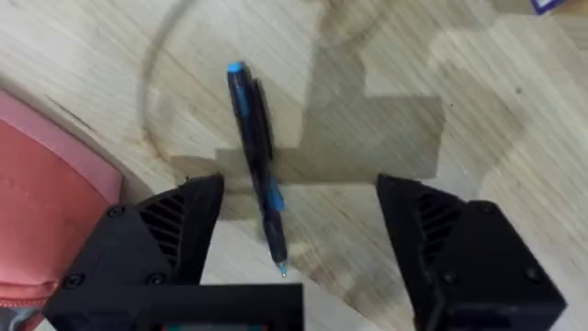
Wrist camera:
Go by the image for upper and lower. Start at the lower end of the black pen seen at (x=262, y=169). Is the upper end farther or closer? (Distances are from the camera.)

Closer

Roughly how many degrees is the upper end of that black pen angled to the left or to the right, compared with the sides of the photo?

11 deg left

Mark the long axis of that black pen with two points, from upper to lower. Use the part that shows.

(x=241, y=61) and (x=283, y=276)

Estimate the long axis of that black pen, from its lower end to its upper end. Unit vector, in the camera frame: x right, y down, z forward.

x=-0.13, y=-0.88, z=-0.46

